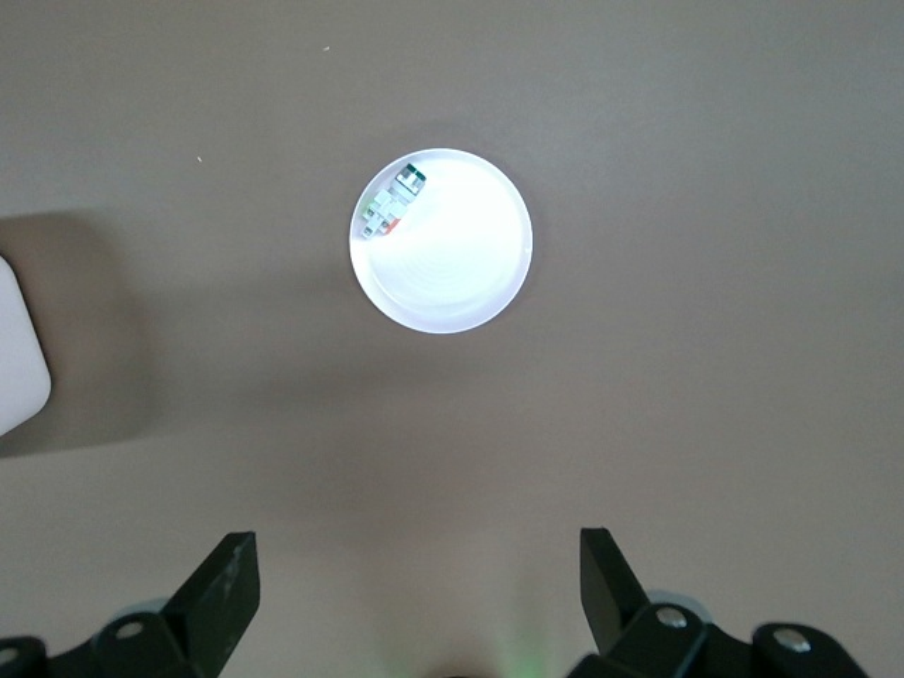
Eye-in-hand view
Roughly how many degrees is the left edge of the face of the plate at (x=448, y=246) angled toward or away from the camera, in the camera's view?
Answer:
1 deg away from the camera
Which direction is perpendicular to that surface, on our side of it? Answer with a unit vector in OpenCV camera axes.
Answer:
x=-0.01, y=0.25, z=-0.97
